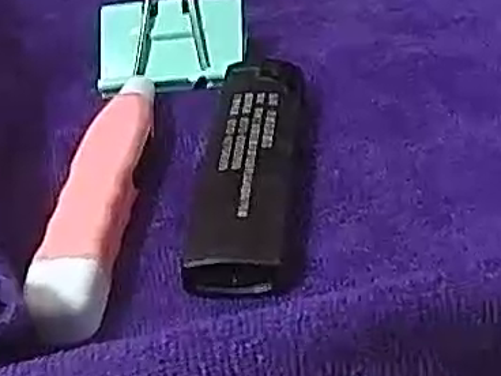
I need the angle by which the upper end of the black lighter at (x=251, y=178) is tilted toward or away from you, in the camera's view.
53° away
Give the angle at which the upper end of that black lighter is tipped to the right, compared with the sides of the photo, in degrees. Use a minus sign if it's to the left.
7
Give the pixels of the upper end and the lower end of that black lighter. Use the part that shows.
(x=268, y=58) and (x=237, y=300)
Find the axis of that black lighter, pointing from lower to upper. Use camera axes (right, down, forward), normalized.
x=0.07, y=-0.63, z=0.78
